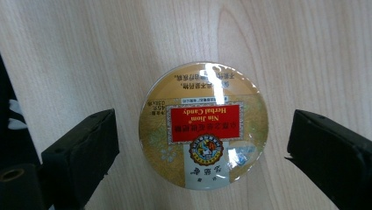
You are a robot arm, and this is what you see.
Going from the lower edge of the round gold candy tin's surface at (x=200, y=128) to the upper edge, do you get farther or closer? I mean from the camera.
Closer.
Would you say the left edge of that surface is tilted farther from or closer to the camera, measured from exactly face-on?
Closer.
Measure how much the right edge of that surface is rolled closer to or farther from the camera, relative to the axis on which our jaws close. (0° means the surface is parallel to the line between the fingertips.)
4° farther.
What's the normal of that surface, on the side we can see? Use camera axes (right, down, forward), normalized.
(0.08, 0.13, -0.99)
